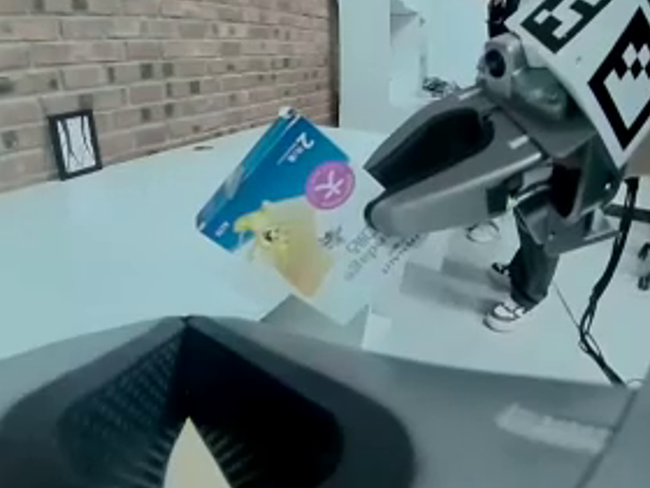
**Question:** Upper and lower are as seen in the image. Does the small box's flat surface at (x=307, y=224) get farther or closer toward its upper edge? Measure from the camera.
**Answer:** closer

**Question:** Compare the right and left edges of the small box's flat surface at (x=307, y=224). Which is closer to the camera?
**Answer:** the left edge

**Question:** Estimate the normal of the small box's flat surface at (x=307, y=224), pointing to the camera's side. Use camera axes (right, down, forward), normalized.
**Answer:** x=0.37, y=0.50, z=-0.78

